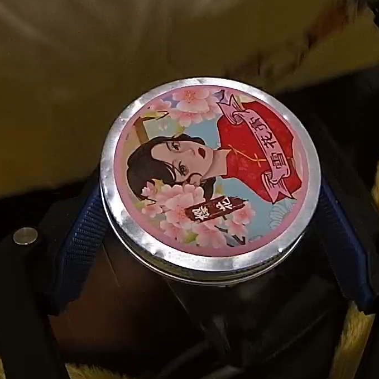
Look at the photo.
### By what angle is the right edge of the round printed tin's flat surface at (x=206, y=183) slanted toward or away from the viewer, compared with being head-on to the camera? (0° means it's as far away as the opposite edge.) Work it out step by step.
Normal (right, down, forward): x=0.05, y=-0.39, z=-0.92
Result: away by 6 degrees

